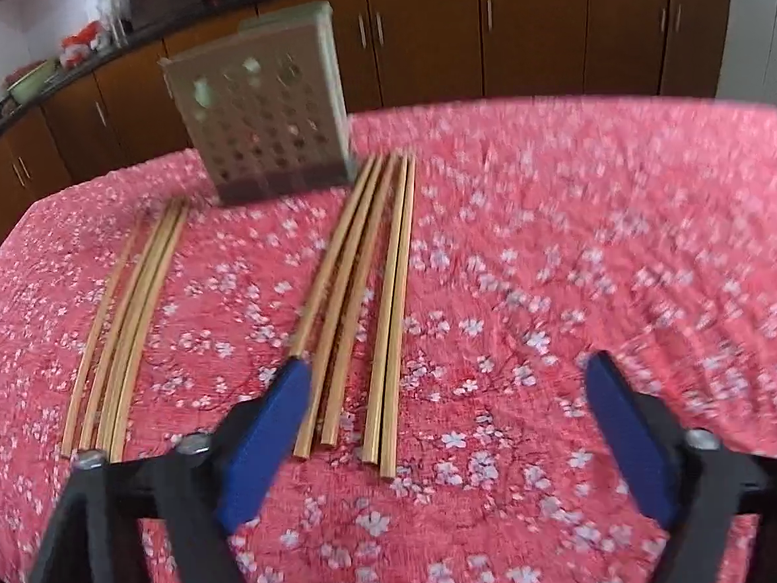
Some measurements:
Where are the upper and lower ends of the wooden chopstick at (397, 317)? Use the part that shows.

(414, 155) and (385, 479)

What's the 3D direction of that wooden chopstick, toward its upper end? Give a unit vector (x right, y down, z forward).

(0.09, -0.74, 0.67)

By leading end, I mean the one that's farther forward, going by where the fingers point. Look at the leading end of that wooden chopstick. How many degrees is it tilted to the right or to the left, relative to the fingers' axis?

1 degree left

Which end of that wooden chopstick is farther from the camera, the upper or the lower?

upper

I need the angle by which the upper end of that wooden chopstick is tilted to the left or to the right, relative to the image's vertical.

5 degrees right

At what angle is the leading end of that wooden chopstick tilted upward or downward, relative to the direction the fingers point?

27 degrees up

